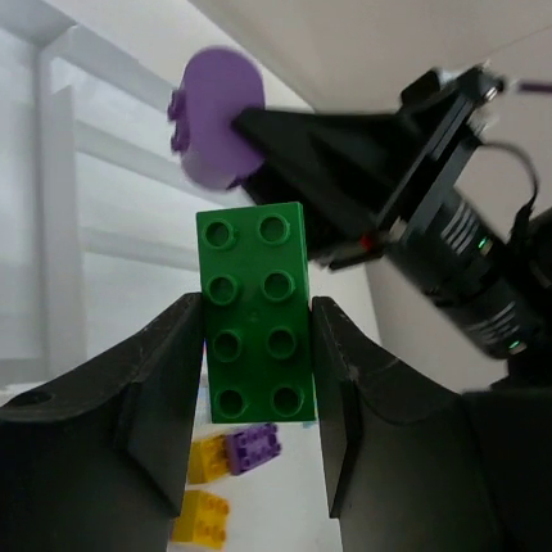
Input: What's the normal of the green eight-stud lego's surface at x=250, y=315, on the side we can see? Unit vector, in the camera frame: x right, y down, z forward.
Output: x=-0.13, y=-0.01, z=-0.99
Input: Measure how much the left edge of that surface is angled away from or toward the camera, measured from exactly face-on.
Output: Away by 10°
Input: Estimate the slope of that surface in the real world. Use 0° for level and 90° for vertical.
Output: 68°
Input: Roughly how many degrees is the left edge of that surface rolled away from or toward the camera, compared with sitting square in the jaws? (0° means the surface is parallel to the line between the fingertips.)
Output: Away by 6°
